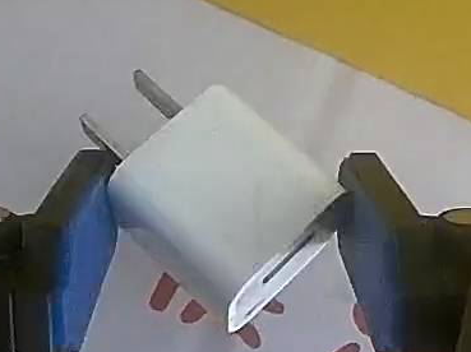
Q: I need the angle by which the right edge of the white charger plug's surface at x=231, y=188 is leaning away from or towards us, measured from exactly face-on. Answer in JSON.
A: {"direction": "towards", "degrees": 1}
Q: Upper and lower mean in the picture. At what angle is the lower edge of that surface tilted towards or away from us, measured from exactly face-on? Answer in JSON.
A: {"direction": "towards", "degrees": 21}
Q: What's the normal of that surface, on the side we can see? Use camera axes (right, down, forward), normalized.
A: x=-0.02, y=-0.36, z=-0.93
